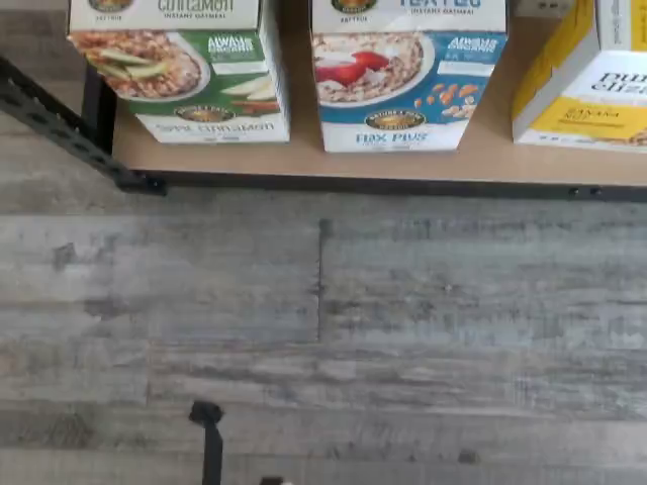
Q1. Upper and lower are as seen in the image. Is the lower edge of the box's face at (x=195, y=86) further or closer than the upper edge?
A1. Further.

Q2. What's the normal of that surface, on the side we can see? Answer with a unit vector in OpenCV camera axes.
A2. x=0.01, y=0.98, z=-0.19

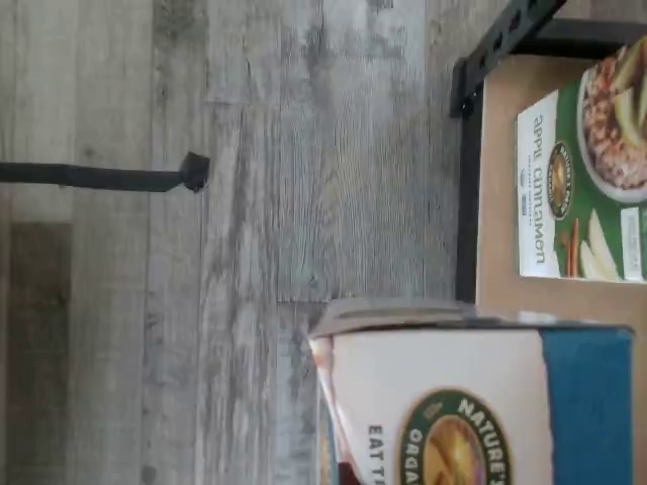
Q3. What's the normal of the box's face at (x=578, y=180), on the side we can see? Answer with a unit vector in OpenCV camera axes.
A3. x=-1.00, y=0.02, z=-0.06

